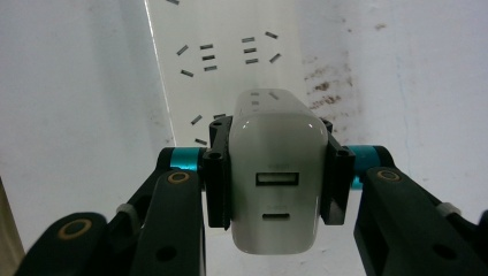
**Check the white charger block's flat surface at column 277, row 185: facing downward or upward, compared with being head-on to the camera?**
downward

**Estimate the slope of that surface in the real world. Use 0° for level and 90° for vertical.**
12 degrees

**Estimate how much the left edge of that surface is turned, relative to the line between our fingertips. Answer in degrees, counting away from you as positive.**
0

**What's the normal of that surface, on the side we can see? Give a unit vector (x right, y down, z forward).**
[0.01, 0.31, -0.95]

